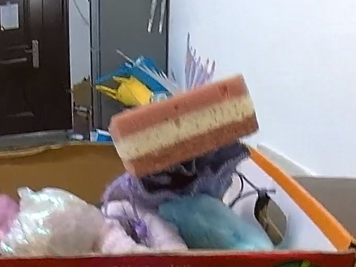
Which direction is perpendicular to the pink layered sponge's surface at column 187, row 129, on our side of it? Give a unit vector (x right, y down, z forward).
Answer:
[0.18, -0.05, -0.98]
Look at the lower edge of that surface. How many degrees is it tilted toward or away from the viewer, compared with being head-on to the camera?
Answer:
toward by 3°
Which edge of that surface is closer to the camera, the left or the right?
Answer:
left
